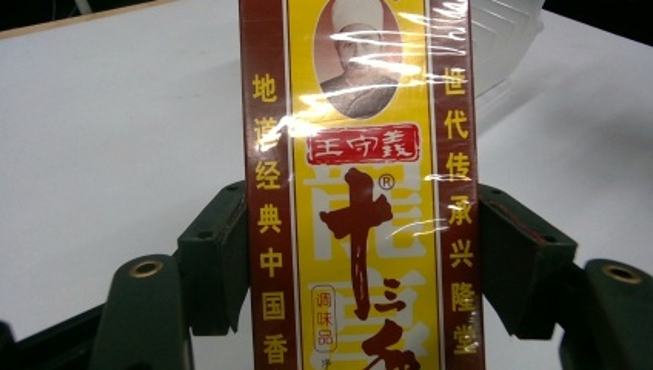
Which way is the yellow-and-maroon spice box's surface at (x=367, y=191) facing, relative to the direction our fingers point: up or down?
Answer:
up
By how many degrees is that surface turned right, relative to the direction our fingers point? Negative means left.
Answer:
0
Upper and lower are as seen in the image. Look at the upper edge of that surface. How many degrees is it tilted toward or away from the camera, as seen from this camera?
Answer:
0 degrees
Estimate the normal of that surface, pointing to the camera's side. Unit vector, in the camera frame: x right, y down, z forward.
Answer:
(-0.01, -0.03, -1.00)
